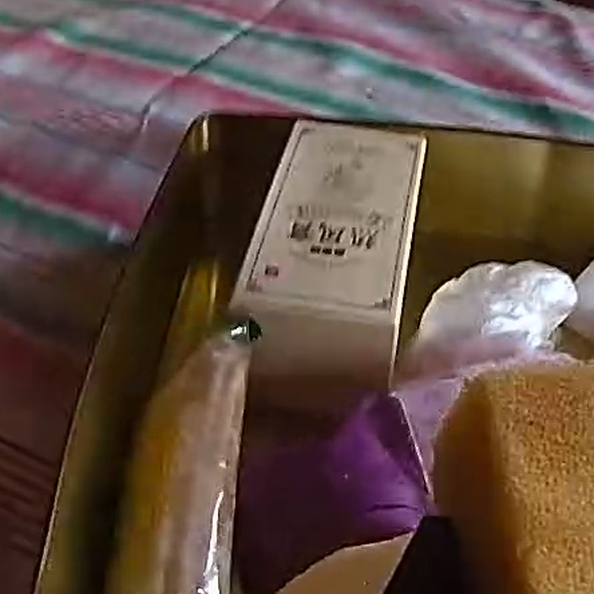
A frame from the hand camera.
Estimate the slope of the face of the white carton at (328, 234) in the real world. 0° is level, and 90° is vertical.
1°
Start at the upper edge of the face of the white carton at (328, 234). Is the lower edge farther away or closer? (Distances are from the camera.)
closer
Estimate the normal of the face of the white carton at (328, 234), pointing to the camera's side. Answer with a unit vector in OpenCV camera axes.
x=-0.01, y=-0.70, z=-0.71
